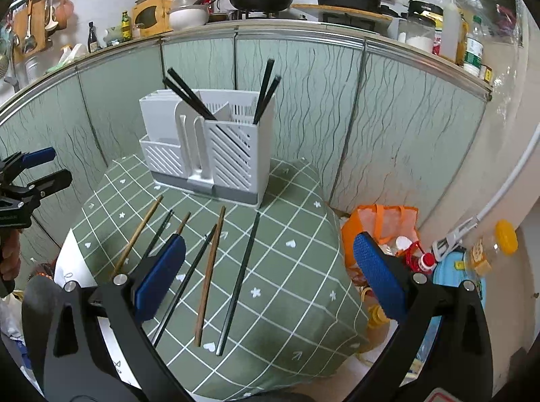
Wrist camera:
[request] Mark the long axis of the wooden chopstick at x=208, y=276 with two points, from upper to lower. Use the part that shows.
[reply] x=224, y=206 and x=196, y=346
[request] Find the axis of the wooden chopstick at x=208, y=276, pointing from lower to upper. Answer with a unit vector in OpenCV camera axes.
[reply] x=0.04, y=-0.75, z=0.66
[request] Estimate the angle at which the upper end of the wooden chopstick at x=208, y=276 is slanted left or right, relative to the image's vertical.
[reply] right by 11 deg
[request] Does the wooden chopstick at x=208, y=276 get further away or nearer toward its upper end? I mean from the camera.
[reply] further away
